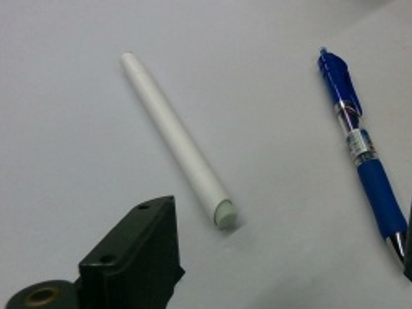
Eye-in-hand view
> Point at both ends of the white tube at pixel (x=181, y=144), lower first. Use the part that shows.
(x=231, y=225) and (x=125, y=53)
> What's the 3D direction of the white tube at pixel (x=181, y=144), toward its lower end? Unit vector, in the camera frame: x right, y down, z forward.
[0.40, 0.62, -0.68]
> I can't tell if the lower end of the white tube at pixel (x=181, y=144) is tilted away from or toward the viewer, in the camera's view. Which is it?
toward
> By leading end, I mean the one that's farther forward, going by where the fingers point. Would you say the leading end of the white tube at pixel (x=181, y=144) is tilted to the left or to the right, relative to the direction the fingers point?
left
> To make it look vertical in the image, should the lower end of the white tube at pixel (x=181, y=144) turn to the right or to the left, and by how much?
turn it 31 degrees left
